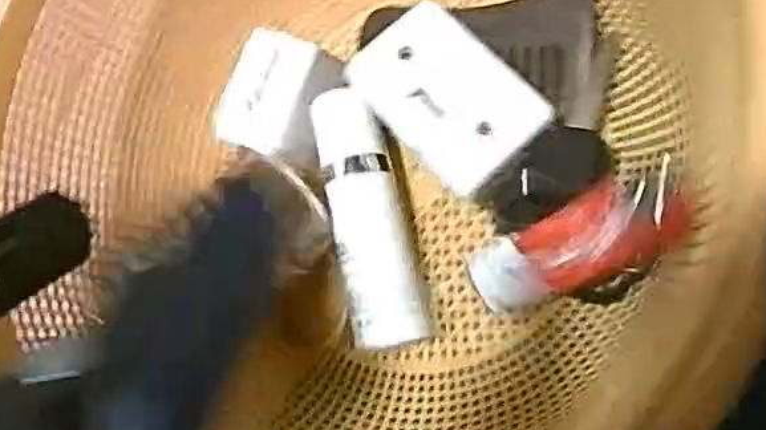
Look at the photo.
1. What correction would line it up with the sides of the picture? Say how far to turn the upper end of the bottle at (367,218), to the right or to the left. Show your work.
Ends: upper (337,88); lower (400,346)
Result: turn it to the right by 14°
